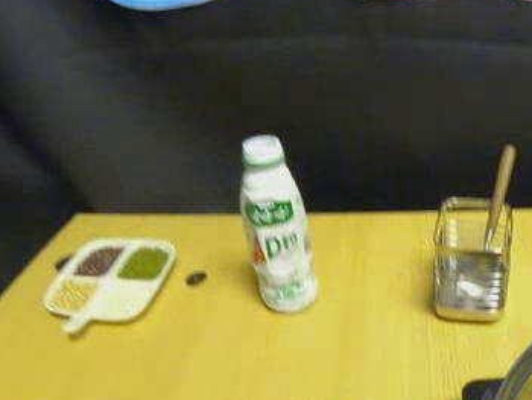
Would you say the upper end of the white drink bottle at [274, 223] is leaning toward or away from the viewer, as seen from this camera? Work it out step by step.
Ends: upper [261, 135]; lower [293, 311]
Axis, lower to upper (right, down, forward): [-0.14, -0.94, -0.31]
Result: Toward
